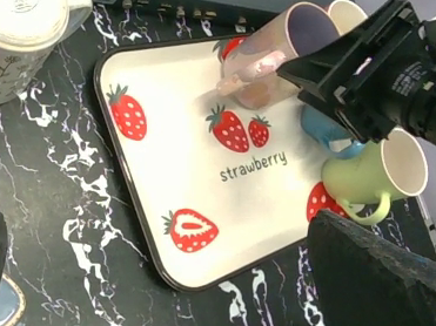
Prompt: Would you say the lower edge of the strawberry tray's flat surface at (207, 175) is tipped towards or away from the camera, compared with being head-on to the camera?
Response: towards

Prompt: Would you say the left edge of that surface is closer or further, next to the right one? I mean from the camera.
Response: closer

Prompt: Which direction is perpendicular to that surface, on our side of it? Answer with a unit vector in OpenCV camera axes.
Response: x=0.59, y=-0.26, z=-0.77

